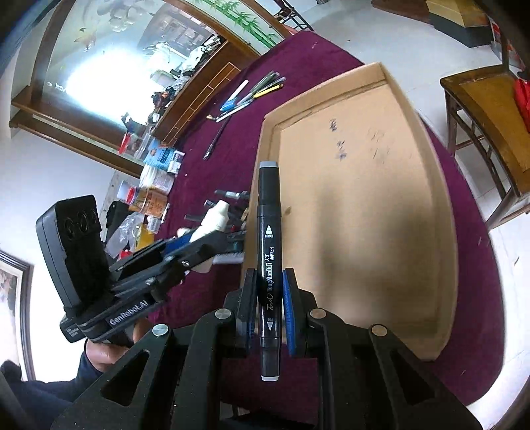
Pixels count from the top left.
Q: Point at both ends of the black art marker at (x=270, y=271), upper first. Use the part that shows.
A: (x=268, y=161) and (x=270, y=380)
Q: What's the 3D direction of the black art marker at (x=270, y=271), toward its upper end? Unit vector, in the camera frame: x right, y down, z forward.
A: (-0.01, -0.98, 0.20)
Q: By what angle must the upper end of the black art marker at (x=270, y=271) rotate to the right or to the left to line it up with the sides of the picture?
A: turn it right by 1 deg
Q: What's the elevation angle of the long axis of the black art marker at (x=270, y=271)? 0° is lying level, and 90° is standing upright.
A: 10 deg
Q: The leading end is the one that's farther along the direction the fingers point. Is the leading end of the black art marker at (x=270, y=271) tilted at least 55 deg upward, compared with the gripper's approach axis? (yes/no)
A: yes
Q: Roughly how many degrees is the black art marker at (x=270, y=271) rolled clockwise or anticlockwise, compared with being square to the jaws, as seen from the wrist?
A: anticlockwise by 1 deg
